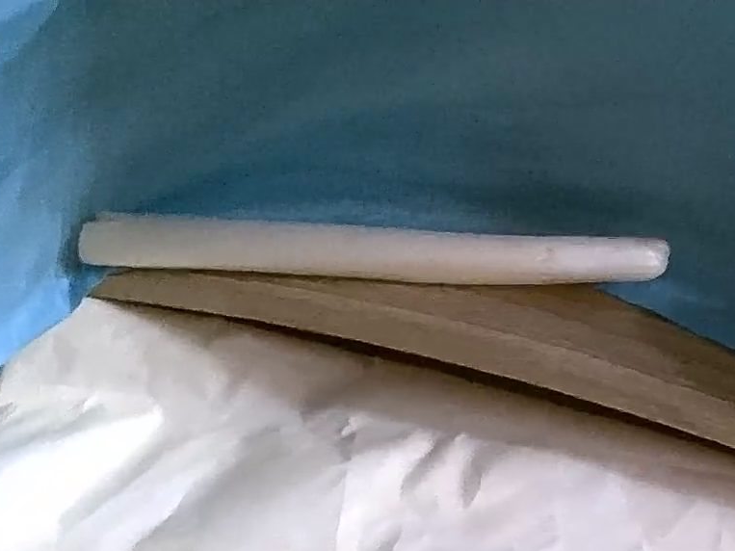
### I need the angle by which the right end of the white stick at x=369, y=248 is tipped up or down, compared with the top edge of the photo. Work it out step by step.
Ends: right x=662, y=285; left x=77, y=257
Result: 3 deg down

